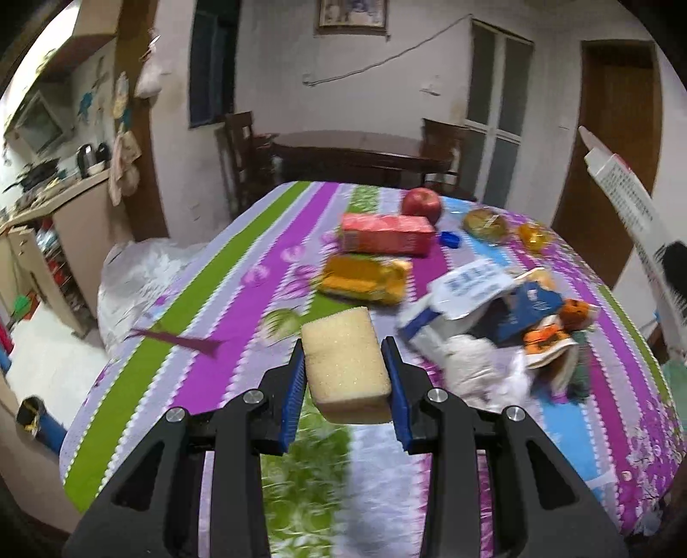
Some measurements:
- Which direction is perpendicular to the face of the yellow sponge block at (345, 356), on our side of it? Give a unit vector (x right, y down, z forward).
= [-0.19, -0.74, -0.65]
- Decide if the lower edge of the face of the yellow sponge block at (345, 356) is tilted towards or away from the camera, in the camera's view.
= towards
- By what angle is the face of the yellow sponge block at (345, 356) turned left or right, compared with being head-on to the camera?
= 13 degrees left
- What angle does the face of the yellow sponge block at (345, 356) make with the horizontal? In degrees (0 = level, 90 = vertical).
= 15 degrees
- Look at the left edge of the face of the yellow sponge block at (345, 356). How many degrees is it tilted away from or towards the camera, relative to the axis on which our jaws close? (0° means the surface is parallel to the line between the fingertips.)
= 11 degrees away
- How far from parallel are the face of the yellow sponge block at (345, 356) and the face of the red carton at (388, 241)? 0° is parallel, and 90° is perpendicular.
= 81 degrees
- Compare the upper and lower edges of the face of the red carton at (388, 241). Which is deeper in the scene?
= lower
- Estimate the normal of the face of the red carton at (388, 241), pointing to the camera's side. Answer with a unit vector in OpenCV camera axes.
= [0.03, 0.53, -0.85]
